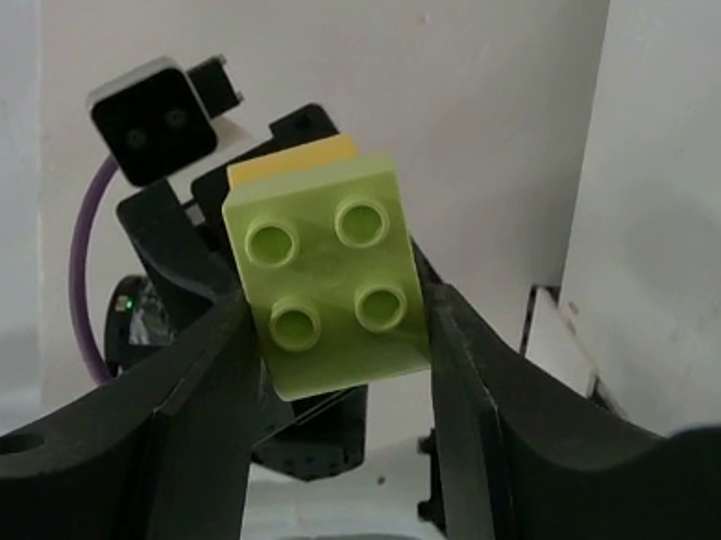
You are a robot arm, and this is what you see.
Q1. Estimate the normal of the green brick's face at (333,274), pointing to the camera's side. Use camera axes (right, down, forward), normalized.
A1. x=-0.01, y=0.28, z=-0.96

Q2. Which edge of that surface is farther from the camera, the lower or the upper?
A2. lower

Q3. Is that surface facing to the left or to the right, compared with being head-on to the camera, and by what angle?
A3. 3 deg left

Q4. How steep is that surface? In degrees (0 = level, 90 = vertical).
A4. 89 deg

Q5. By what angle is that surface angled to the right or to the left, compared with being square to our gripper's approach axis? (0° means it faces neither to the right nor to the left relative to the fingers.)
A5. 1 deg right

